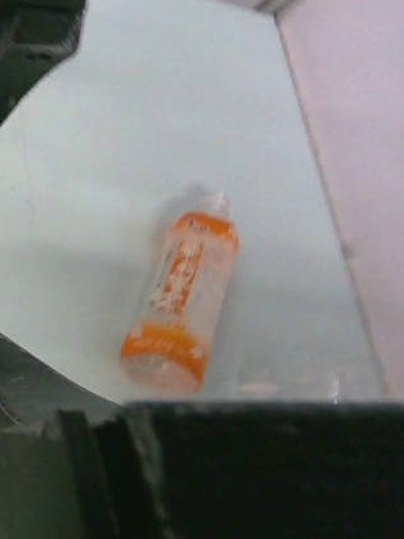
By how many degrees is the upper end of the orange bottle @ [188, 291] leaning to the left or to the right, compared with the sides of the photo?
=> 18 degrees right
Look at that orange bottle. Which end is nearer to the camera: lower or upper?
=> lower
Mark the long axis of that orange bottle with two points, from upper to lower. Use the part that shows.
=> [220, 194] and [156, 387]
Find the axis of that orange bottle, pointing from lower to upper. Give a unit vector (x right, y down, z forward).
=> (0.23, -0.76, 0.61)
